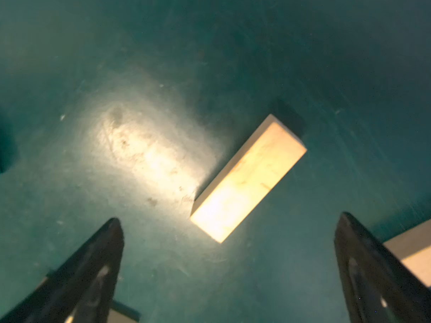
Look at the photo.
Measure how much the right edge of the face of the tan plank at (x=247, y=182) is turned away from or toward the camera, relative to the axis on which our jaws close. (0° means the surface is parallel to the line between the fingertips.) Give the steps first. Normal (right, down, forward): x=-0.07, y=0.44, z=-0.90
Line between the fingertips: x=1.00, y=0.00, z=-0.02
Result: 3 degrees toward the camera.
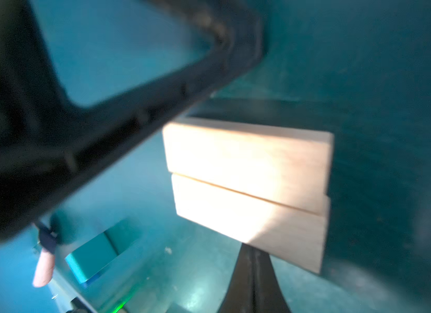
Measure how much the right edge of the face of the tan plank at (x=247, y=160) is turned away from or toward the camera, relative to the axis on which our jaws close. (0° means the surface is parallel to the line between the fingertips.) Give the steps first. Normal (right, down, forward): x=-0.57, y=0.31, z=-0.76
Line between the fingertips: x=0.98, y=0.00, z=-0.17
Result: 25 degrees toward the camera.
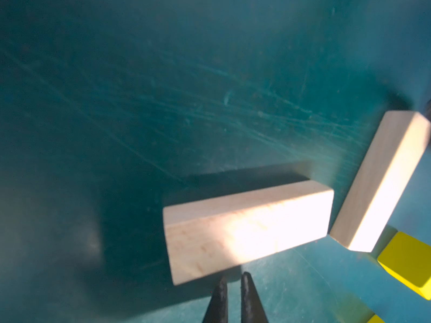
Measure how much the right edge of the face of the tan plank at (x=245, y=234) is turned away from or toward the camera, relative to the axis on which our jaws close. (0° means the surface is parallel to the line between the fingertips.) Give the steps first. Normal (right, down, forward): x=0.27, y=0.25, z=-0.93
Line between the fingertips: x=1.00, y=-0.01, z=-0.09
Result: 20 degrees away from the camera.
